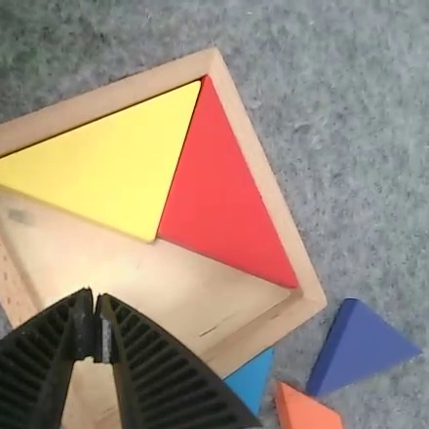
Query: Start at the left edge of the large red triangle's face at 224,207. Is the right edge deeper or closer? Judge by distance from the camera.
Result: deeper
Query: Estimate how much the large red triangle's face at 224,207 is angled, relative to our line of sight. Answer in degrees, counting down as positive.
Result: -11
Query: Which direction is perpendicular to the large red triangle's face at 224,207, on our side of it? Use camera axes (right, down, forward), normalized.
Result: x=0.53, y=-0.14, z=-0.83
